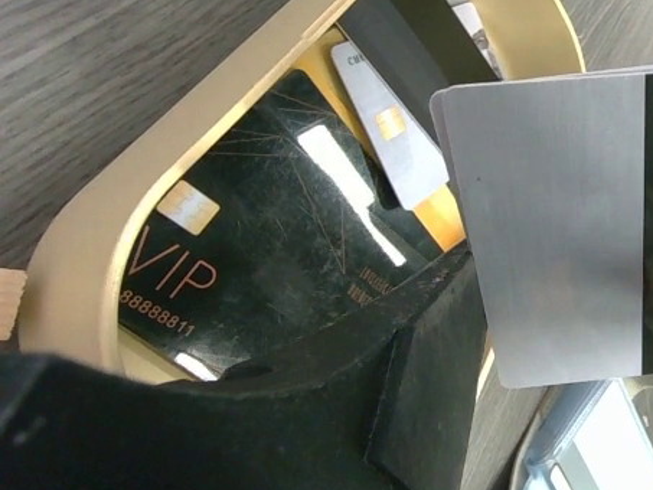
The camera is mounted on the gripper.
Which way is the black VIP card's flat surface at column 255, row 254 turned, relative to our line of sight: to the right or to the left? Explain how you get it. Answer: Normal (right, down, forward): x=0.56, y=0.07, z=-0.82
Result: Right.
